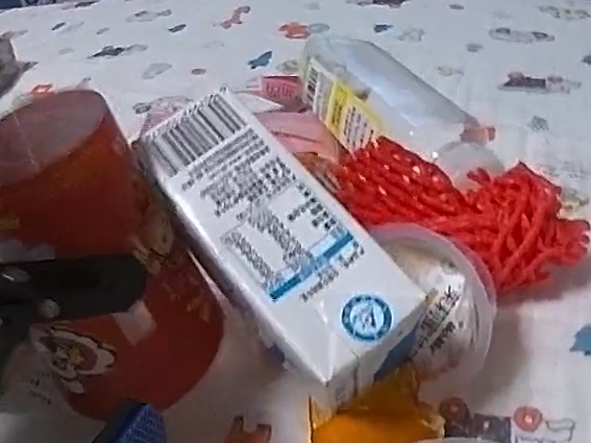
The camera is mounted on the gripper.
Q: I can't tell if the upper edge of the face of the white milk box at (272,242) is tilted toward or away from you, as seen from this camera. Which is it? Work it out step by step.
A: Normal (right, down, forward): [-0.05, -0.43, -0.90]
Result: Away from me.
